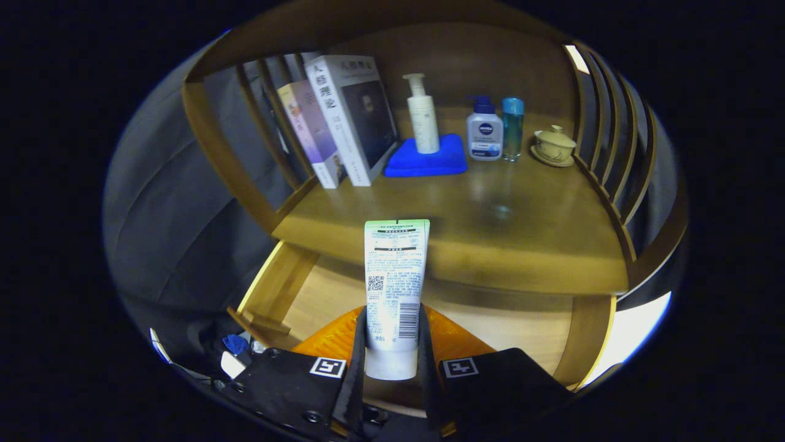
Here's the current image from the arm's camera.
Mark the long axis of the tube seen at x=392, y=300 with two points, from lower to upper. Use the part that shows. x=389, y=380 and x=396, y=218
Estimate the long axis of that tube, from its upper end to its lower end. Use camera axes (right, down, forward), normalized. [-0.04, 0.96, -0.27]
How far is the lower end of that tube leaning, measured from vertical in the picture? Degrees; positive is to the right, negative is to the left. -2
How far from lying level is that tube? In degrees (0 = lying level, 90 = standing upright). 26 degrees.
